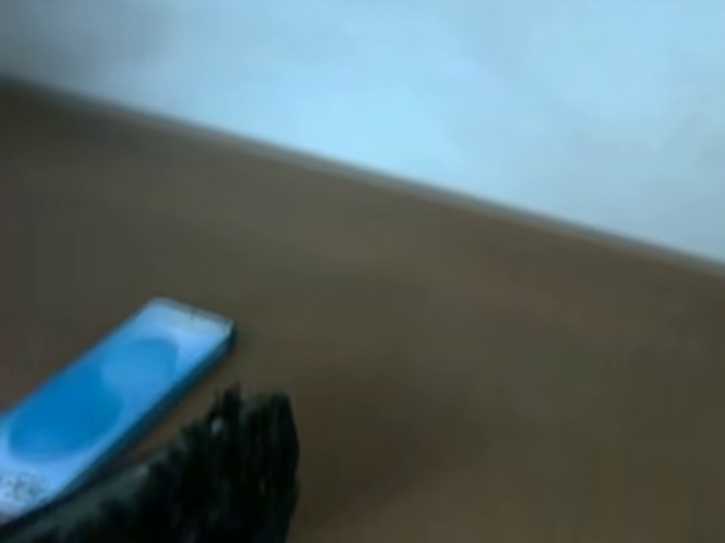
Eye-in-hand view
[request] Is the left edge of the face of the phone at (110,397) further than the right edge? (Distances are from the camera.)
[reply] Yes
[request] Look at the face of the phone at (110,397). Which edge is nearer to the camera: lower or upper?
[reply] Lower
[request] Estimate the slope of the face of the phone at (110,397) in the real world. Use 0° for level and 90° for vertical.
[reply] 1 degree
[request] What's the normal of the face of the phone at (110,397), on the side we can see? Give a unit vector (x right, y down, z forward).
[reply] [-0.08, -0.73, -0.68]
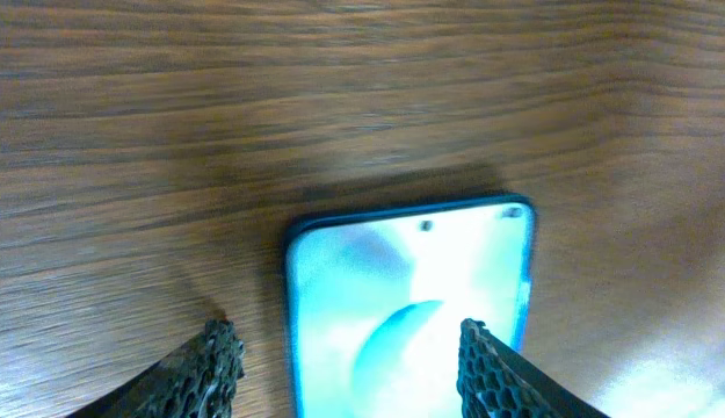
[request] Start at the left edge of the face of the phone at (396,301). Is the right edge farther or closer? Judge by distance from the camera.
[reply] Farther
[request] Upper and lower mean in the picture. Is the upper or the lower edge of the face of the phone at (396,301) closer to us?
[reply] Upper
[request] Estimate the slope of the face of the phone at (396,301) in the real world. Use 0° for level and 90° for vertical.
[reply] 3 degrees
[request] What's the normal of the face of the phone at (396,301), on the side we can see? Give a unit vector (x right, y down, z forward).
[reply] [0.33, 0.26, -0.91]
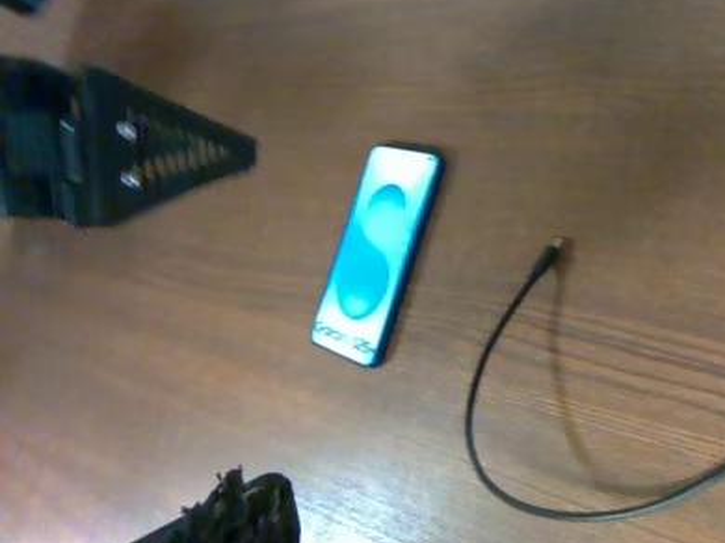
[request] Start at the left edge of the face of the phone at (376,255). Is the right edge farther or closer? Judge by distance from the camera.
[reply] Closer
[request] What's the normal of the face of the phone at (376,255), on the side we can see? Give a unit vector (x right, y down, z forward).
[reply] [-0.74, -0.22, -0.64]
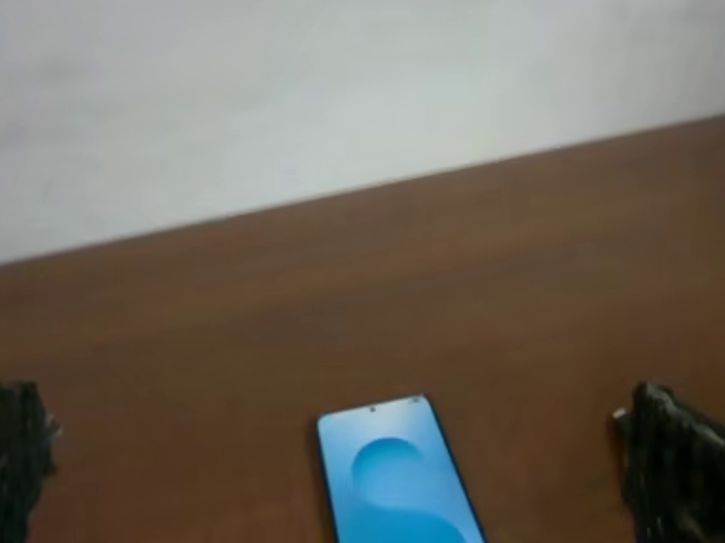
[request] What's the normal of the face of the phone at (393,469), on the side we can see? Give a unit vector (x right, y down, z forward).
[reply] [-0.08, -0.78, -0.62]
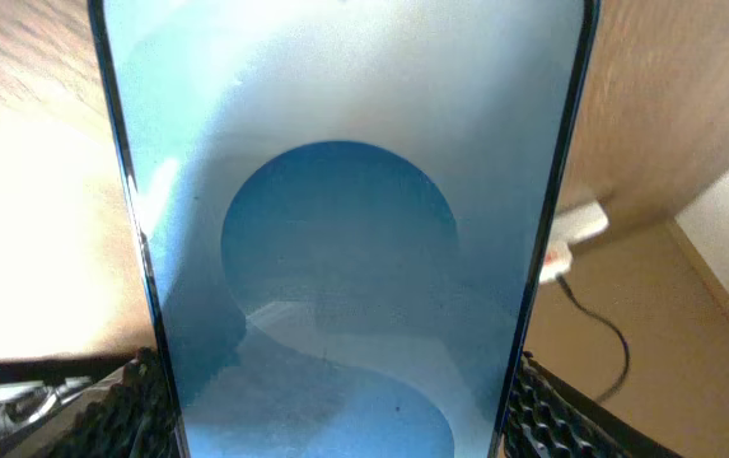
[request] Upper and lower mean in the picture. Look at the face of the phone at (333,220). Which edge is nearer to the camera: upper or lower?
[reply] Upper
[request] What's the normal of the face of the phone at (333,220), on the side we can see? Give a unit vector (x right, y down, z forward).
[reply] [0.05, 0.38, -0.92]
